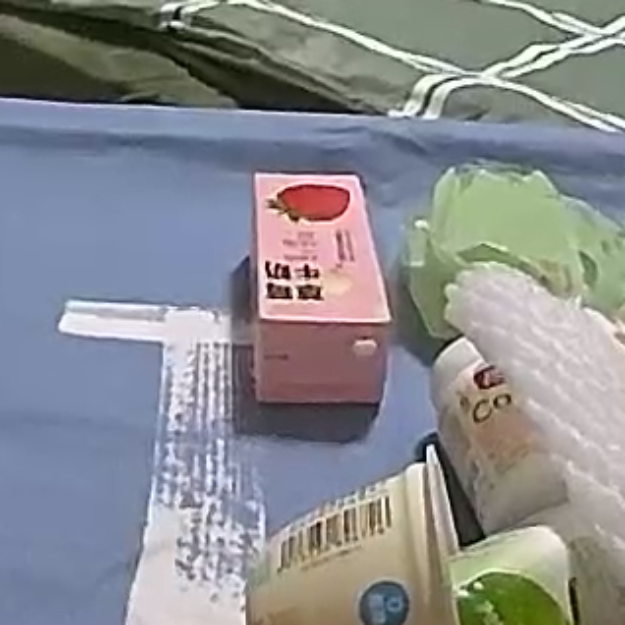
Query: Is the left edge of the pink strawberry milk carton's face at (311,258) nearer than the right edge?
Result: Yep.
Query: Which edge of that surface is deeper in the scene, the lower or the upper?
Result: Upper.
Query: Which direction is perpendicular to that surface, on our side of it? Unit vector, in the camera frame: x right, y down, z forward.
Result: [0.08, -0.84, -0.54]
